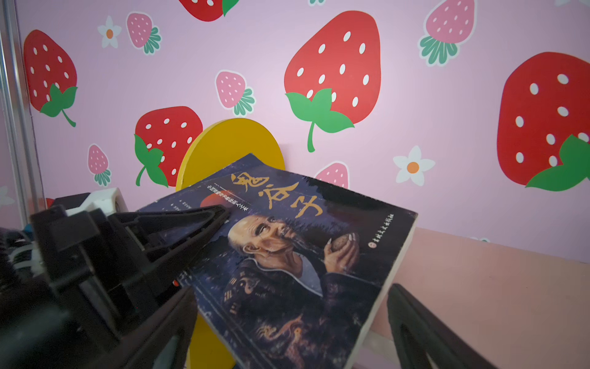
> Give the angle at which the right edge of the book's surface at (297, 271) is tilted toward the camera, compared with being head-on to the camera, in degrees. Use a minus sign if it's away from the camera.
7
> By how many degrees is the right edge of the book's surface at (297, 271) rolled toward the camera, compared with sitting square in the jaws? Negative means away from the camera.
7
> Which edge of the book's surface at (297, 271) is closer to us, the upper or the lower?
The lower edge.
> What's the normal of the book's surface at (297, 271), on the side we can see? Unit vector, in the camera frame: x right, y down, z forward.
(-0.11, -0.82, -0.56)
